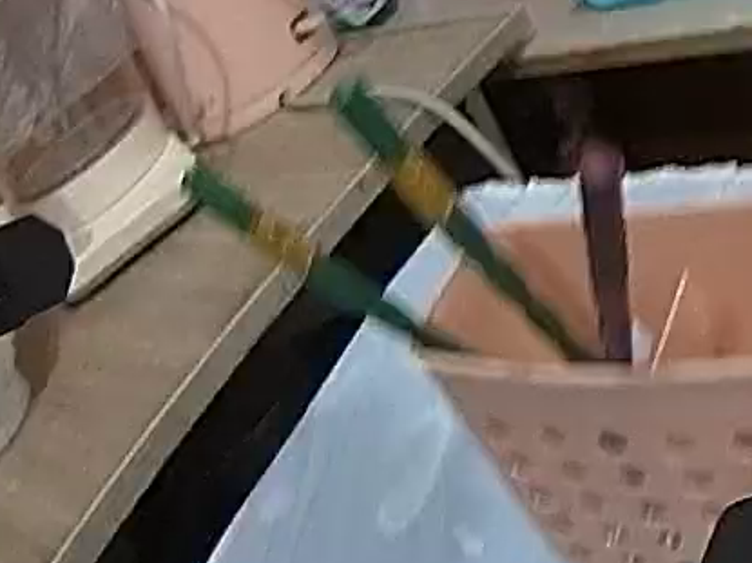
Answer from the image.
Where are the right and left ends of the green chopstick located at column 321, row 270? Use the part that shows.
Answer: column 461, row 361 and column 186, row 174
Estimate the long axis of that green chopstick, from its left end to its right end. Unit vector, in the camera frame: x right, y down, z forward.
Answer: [0.81, 0.50, 0.29]
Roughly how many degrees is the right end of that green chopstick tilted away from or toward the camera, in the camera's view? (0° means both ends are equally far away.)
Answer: Away by 15°.
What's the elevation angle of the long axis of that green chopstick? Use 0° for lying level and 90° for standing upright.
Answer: 64°.
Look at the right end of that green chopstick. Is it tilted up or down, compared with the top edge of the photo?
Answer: Down.
